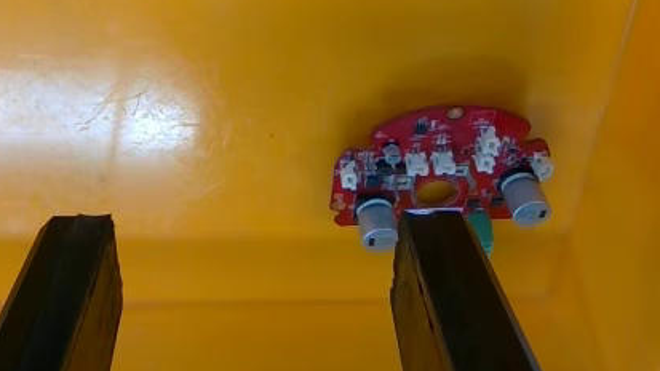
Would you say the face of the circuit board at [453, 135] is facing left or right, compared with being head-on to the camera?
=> right
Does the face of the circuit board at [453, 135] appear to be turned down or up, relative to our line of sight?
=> down
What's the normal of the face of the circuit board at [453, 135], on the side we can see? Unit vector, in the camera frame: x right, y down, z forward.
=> [0.12, 0.74, -0.66]
